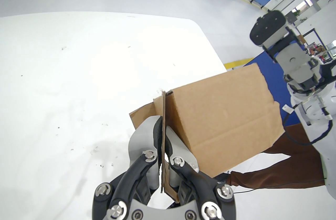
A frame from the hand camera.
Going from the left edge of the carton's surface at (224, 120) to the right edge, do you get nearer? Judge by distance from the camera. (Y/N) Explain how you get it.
Normal (right, down, forward): x=0.24, y=0.00, z=-0.97
Result: N

